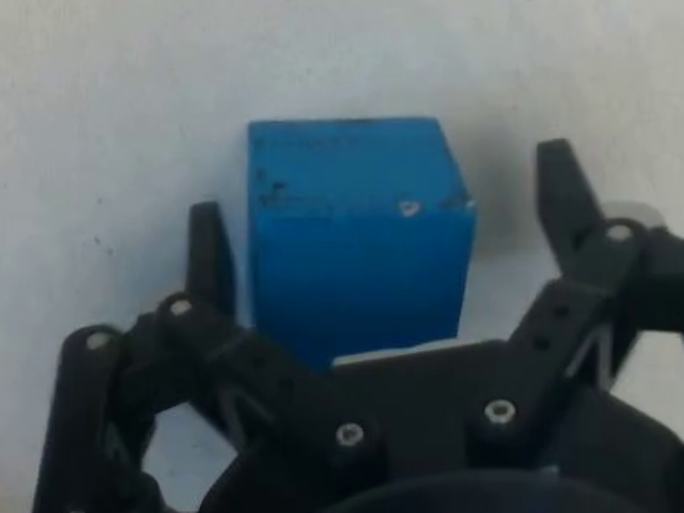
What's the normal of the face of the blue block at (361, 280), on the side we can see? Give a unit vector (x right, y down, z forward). (0.12, 0.52, -0.84)
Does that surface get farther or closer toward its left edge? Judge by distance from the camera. Closer.
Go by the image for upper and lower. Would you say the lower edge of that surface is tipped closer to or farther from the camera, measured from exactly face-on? Farther from the camera.
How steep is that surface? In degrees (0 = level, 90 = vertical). 1°.
